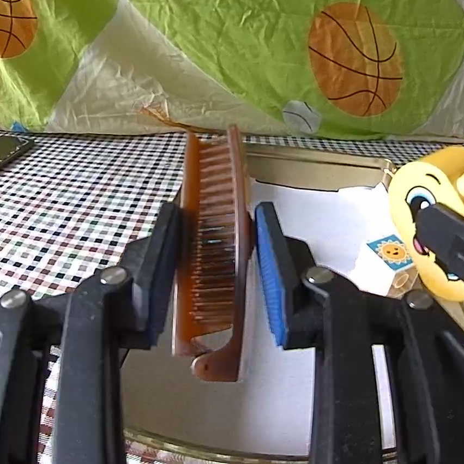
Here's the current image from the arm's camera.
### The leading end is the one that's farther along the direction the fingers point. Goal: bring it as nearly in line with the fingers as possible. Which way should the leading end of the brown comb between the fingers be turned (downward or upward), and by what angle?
turn it 38 deg down

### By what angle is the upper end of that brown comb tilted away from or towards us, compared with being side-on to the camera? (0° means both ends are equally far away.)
17 deg away

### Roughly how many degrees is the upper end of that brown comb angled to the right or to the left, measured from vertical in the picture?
2 deg right

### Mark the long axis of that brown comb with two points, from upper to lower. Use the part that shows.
[216, 126] and [208, 381]

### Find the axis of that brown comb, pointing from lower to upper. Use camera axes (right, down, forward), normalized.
x=0.00, y=-0.95, z=0.32

